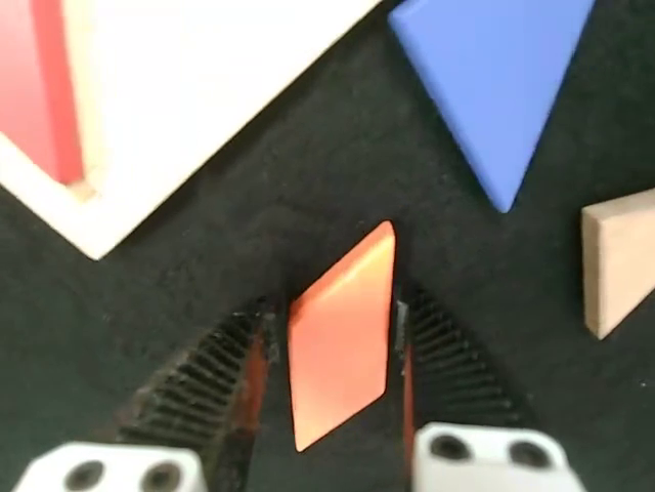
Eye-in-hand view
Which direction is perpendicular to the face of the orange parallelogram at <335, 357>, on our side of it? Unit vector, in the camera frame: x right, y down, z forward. [0.08, 0.51, -0.86]
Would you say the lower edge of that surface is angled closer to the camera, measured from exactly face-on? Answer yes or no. No.
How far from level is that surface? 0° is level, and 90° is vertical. 5°.
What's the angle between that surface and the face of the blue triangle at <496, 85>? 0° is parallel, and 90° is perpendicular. 6°.
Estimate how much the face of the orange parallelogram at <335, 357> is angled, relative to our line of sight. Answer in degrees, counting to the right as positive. 7
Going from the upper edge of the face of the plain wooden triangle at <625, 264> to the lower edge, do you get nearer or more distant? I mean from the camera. More distant.
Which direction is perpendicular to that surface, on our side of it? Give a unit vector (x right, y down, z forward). [-0.01, 0.47, -0.88]
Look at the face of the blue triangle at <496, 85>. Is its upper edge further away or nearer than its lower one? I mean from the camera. Nearer.
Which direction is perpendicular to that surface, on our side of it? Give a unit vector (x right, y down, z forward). [0.00, 0.46, -0.89]
